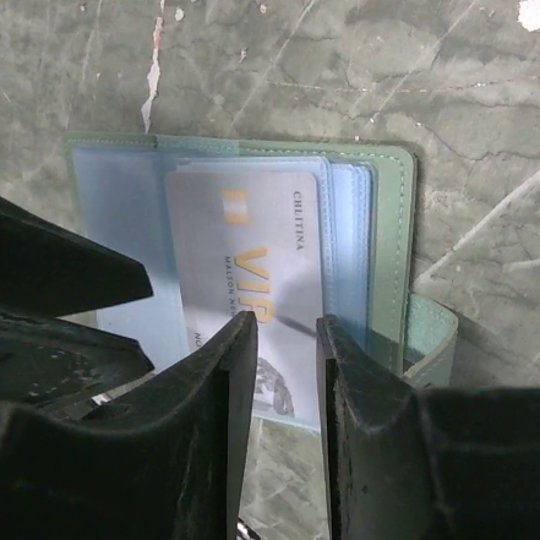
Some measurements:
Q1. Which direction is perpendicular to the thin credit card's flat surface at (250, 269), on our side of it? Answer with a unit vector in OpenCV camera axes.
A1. x=-0.52, y=0.30, z=-0.80

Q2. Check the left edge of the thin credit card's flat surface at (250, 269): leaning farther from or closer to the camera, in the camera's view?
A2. farther

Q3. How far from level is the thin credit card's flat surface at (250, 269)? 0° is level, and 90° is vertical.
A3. 6°

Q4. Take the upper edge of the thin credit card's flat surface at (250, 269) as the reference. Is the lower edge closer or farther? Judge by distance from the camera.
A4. farther

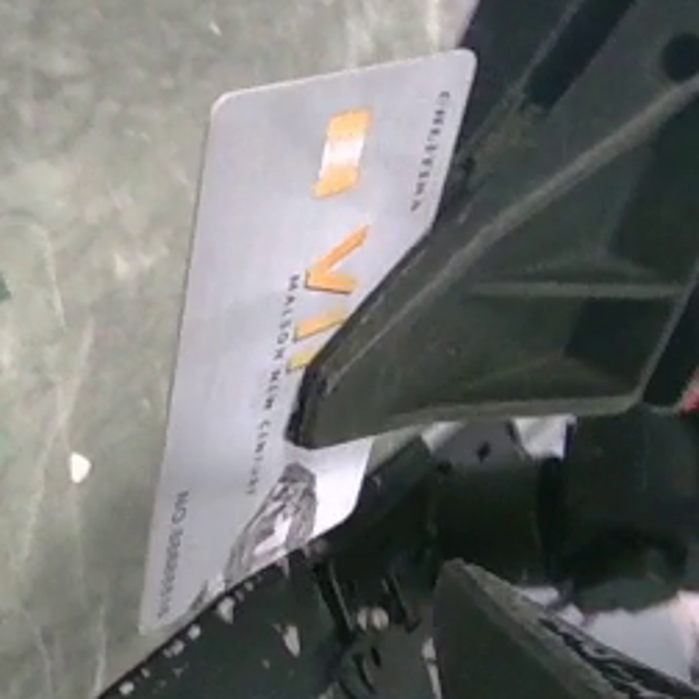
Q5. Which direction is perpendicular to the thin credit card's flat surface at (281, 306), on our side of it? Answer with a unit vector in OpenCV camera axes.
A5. x=0.77, y=0.43, z=-0.48

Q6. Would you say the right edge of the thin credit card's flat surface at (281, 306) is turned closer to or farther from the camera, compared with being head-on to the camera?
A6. farther

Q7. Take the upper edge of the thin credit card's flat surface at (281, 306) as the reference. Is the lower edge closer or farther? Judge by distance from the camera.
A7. farther

